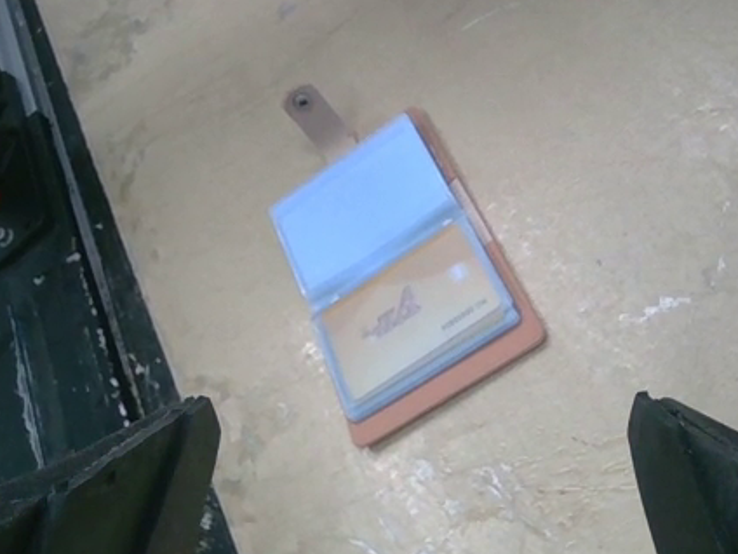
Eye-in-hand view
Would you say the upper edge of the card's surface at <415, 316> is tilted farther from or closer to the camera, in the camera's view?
Farther from the camera.

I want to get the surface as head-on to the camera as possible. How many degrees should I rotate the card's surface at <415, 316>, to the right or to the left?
Turn it 27° to the right.

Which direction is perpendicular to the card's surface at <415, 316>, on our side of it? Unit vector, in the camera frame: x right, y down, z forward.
(-0.48, -0.38, -0.79)

